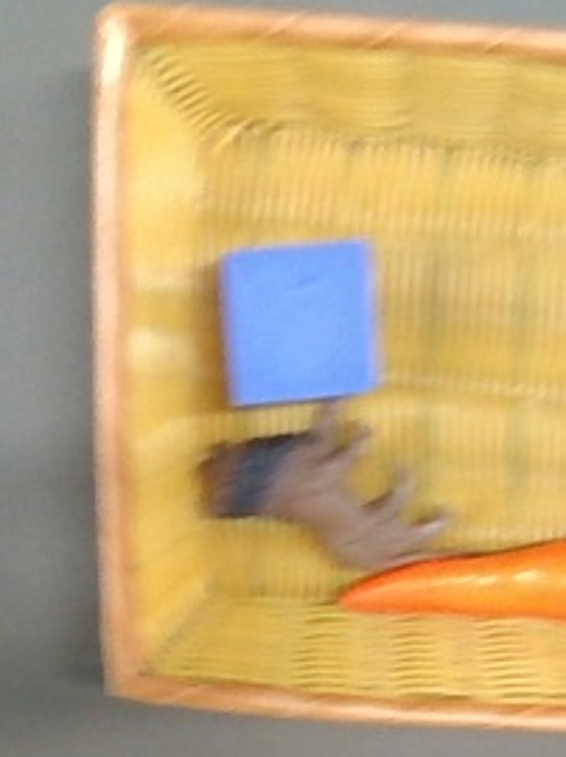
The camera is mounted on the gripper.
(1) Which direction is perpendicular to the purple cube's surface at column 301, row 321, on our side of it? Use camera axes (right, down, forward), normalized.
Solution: [0.05, 0.03, -1.00]
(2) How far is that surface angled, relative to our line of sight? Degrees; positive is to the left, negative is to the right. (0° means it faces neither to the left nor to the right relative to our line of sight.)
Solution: -4
